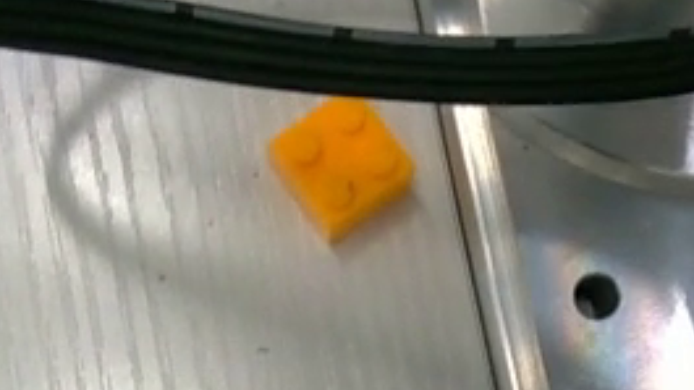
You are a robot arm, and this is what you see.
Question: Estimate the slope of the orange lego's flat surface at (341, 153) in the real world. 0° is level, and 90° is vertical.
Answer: 12°

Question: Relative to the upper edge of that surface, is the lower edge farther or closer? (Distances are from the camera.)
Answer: closer

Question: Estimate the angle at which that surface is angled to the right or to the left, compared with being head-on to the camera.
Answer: 7° left

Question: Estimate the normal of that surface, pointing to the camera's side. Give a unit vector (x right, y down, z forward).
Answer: x=-0.12, y=-0.18, z=-0.98

